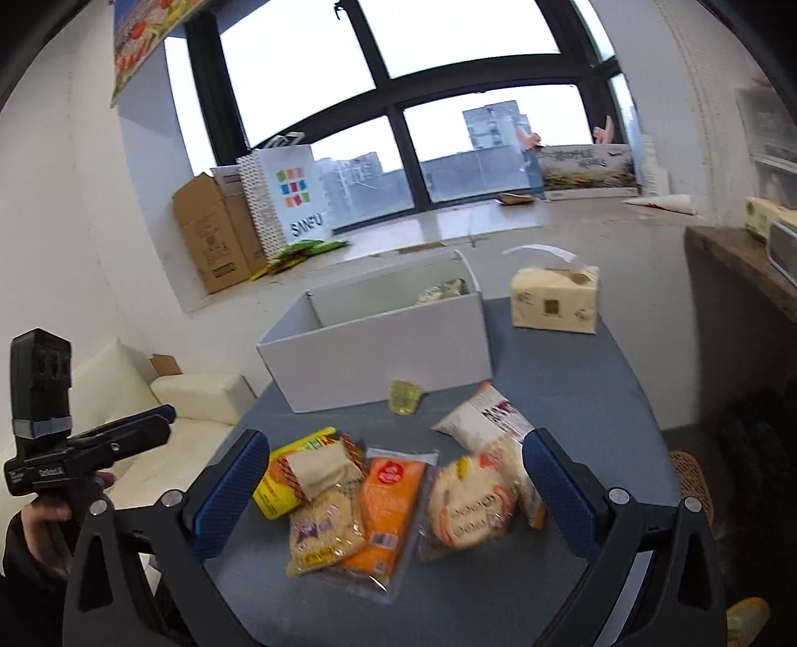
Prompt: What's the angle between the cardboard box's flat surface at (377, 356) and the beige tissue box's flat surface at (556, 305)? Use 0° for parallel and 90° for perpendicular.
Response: 33 degrees.

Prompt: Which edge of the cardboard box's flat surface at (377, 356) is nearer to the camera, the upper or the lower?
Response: The upper edge.

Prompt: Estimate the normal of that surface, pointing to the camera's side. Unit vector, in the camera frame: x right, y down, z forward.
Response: [-0.06, 0.45, -0.89]

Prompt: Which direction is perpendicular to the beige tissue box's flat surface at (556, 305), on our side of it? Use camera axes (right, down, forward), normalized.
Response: [-0.58, 0.49, -0.66]

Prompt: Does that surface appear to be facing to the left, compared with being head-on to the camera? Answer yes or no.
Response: Yes.

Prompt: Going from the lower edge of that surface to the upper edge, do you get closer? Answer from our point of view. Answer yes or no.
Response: Yes.

